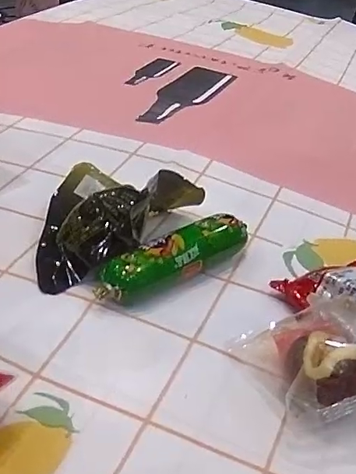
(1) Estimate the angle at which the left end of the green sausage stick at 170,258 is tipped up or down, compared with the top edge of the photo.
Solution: 24° down
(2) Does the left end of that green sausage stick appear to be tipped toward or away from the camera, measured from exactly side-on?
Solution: Toward the camera
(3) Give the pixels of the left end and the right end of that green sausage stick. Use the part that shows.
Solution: 94,293 and 245,226
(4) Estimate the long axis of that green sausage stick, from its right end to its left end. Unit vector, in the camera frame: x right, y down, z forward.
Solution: [-0.75, 0.33, -0.57]
